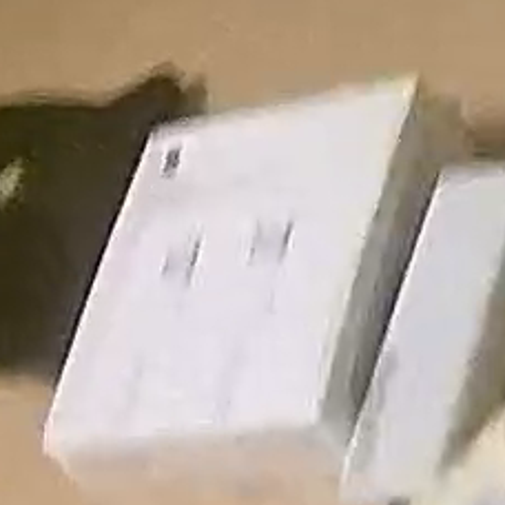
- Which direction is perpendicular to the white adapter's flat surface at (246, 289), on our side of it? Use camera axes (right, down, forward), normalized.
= [-0.56, -0.58, -0.59]
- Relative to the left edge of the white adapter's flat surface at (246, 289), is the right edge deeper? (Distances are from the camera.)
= no
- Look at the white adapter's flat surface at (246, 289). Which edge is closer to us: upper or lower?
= lower
